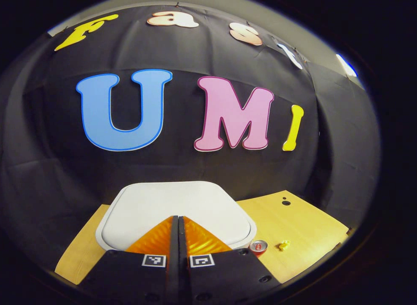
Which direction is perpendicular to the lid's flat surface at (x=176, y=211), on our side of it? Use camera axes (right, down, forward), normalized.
x=0.05, y=-0.98, z=-0.18
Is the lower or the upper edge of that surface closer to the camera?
the lower edge
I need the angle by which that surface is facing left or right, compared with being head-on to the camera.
0 degrees
